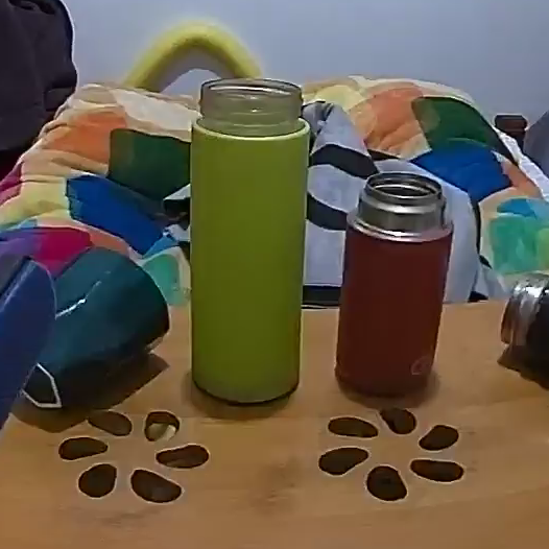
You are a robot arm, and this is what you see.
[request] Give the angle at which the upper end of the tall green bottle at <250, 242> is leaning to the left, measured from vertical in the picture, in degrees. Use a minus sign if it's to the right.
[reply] -1
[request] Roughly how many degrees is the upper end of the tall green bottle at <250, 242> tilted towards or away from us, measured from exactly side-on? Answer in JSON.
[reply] {"direction": "towards", "degrees": 26}
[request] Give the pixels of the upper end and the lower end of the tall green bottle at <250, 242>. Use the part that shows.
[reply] <255, 79> and <247, 403>
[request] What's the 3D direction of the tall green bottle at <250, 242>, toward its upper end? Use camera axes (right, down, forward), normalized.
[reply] (0.04, -0.89, -0.45)
